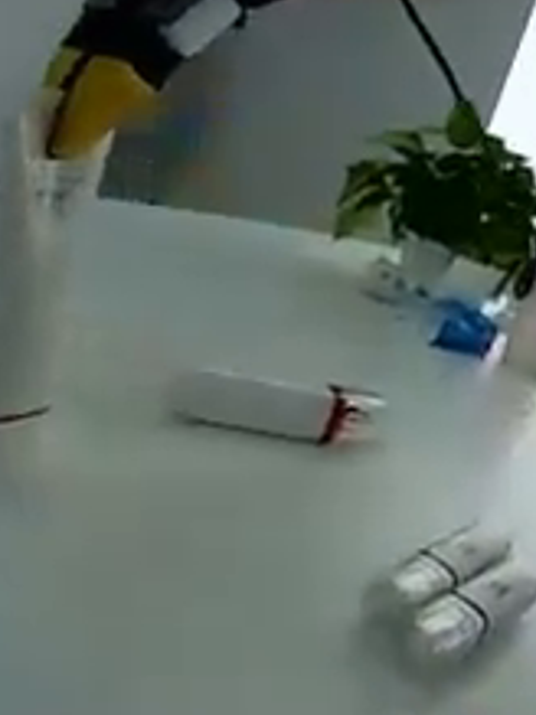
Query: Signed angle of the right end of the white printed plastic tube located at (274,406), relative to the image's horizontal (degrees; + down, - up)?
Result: 8
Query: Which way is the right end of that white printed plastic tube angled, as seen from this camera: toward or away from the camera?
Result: Away from the camera.
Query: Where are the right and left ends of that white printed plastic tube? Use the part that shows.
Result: (379,421) and (168,392)
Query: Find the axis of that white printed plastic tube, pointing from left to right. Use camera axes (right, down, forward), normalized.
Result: (0.93, 0.15, 0.32)
